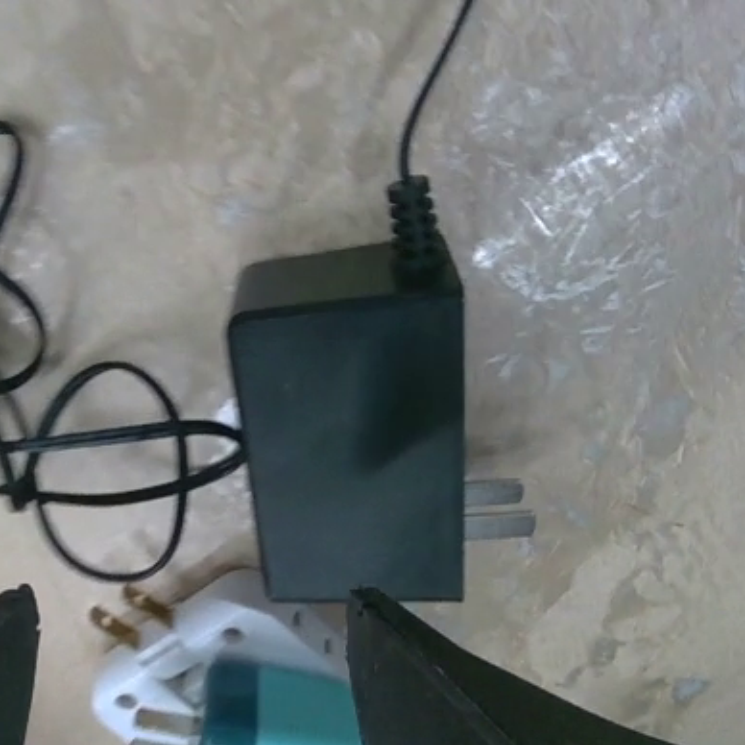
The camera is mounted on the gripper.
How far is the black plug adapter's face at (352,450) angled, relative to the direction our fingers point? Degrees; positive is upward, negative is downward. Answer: 13
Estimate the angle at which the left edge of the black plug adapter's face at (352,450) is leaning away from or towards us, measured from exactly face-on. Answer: towards by 2 degrees
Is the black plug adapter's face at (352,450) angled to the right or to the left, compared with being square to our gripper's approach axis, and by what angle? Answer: left by 8 degrees
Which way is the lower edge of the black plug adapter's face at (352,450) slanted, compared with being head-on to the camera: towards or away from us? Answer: away
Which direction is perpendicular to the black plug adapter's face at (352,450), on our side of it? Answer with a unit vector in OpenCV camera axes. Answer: (0.05, 0.44, -0.90)
